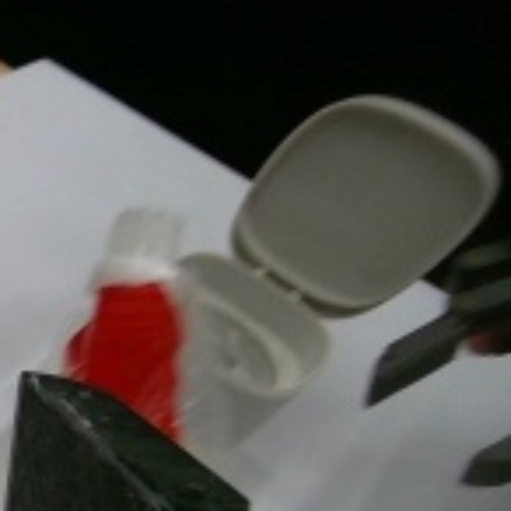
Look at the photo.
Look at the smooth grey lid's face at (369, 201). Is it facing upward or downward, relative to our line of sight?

down

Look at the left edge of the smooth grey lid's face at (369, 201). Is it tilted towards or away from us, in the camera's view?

away

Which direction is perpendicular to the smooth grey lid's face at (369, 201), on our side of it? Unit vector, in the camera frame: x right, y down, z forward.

(-0.40, 0.24, -0.88)

